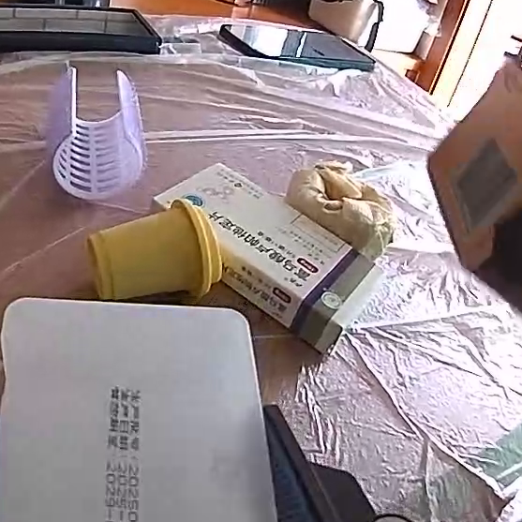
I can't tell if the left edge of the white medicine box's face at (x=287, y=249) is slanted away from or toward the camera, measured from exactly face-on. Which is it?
toward
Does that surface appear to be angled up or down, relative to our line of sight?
up
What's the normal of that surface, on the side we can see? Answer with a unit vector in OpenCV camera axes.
[0.30, -0.73, -0.62]
